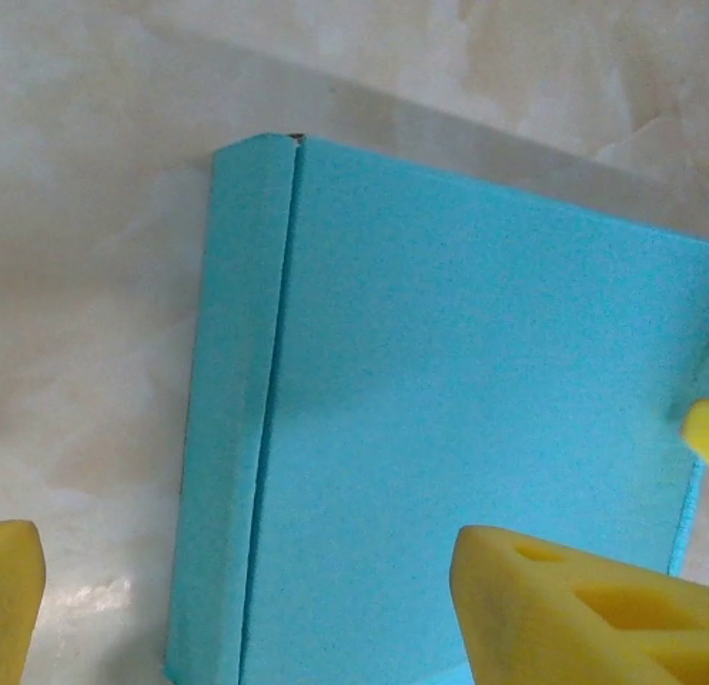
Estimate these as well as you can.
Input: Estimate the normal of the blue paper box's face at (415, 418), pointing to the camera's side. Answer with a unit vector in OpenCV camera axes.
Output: (0.63, 0.19, -0.76)
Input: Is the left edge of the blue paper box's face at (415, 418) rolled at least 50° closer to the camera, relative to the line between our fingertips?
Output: Nope.
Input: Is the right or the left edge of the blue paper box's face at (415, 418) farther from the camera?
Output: The right edge.
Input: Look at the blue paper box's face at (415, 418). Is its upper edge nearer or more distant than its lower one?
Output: Nearer.
